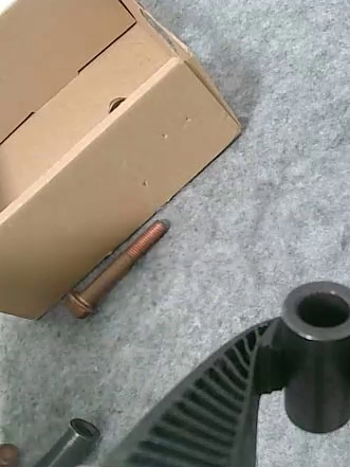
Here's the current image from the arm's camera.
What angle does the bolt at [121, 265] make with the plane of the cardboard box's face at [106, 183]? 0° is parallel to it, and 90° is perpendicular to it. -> 10°.
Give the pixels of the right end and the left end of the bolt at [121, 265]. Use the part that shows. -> [167, 220] and [72, 314]
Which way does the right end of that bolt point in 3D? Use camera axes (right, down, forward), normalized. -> x=0.69, y=-0.73, z=-0.04
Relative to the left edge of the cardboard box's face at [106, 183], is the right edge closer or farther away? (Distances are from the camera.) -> Farther away.
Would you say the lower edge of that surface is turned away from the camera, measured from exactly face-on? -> Yes.
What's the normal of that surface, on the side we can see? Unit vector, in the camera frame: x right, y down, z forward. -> x=0.38, y=0.62, z=-0.69
